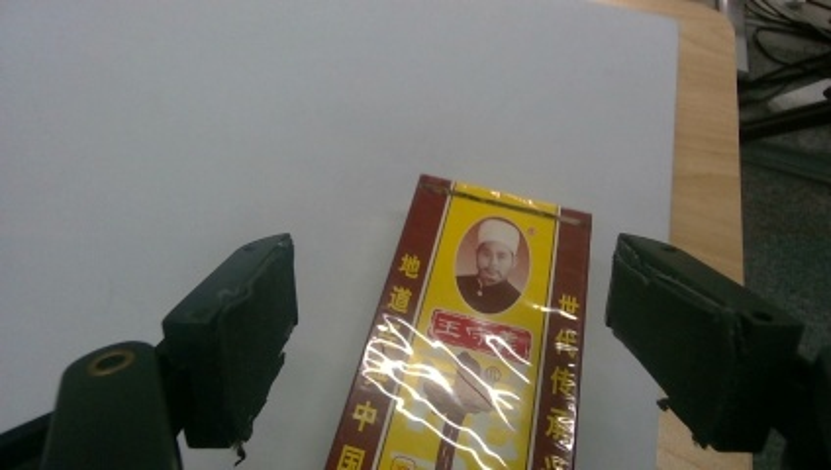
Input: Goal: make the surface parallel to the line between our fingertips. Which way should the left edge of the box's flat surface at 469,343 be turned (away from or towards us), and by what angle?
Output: Turn it 2 degrees away from us.
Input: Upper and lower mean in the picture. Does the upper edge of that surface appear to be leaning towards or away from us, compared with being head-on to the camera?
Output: Away.
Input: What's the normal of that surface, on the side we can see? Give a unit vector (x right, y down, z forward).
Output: [0.04, -0.50, -0.86]
